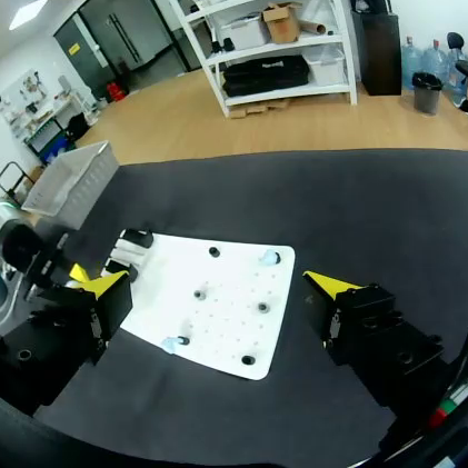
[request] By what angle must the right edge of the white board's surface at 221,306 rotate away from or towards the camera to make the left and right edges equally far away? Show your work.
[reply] Normal (right, down, forward): (-0.32, -0.50, -0.80)
Result: Turn it 22° away from the camera
